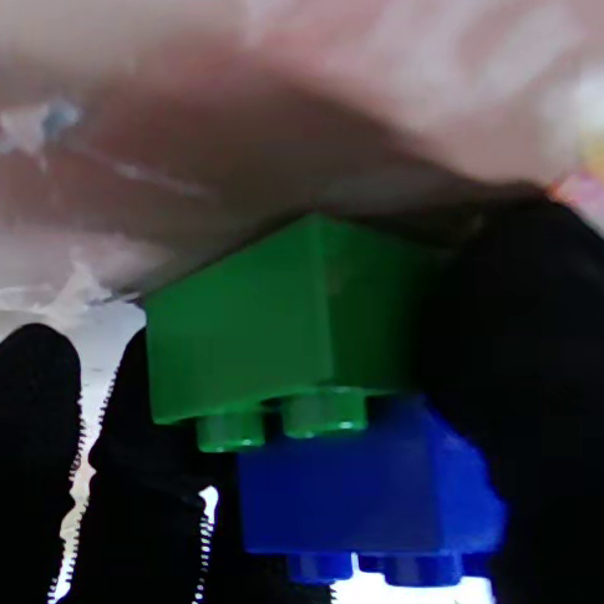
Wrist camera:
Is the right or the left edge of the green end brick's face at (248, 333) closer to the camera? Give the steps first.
Normal (right, down, forward): x=-0.63, y=-0.10, z=-0.77
Result: The right edge.
